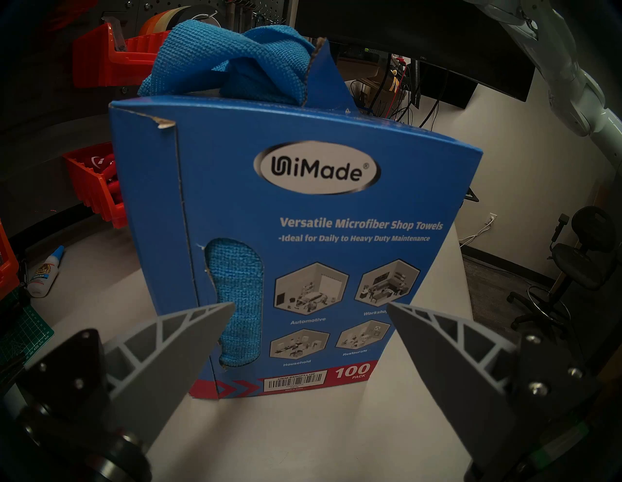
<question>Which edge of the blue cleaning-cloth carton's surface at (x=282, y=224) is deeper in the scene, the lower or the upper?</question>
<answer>Lower</answer>
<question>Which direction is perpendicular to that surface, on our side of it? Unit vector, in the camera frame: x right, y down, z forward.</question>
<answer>(0.21, 0.54, -0.82)</answer>
